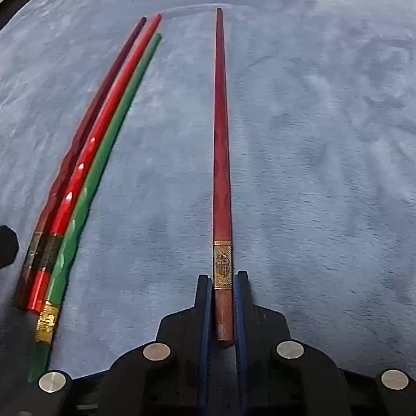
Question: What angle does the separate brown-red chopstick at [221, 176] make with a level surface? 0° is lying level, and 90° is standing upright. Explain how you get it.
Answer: Ends: lower [224, 345]; upper [219, 8]
Axis, upper to lower (right, down, forward): (-0.01, 0.86, -0.51)
Up: (-0.22, -0.49, -0.84)
Result: 1 deg.

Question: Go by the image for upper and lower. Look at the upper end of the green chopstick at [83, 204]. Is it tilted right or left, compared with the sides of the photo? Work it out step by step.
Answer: Ends: upper [159, 33]; lower [34, 383]
Result: Right.

